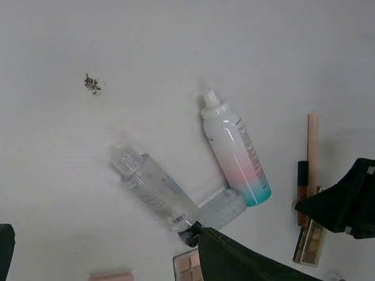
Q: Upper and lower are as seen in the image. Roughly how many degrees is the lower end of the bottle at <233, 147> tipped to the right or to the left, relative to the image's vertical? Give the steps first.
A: Ends: lower <260, 203>; upper <206, 92>
Result: 26 degrees right
